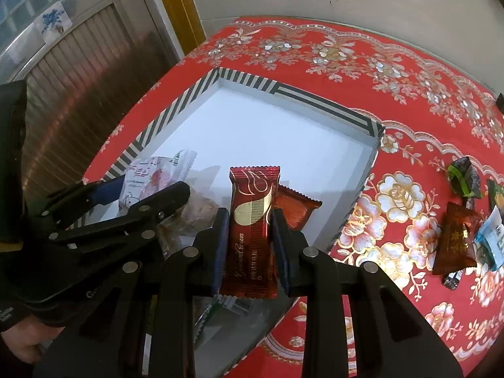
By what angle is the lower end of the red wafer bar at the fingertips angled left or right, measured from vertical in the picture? 2 degrees left
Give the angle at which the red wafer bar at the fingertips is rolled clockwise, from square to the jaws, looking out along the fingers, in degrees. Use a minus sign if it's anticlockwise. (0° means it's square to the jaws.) 2
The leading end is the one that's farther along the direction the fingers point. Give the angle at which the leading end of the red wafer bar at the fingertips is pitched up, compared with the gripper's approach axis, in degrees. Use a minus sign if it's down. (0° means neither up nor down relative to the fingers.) 49
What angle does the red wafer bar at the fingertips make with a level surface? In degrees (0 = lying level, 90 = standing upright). 3 degrees
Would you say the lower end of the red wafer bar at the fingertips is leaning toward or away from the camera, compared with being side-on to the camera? toward
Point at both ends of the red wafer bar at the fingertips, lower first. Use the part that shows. <249, 297> and <253, 166>
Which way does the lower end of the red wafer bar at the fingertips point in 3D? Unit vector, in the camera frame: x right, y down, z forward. x=-0.02, y=0.94, z=-0.34
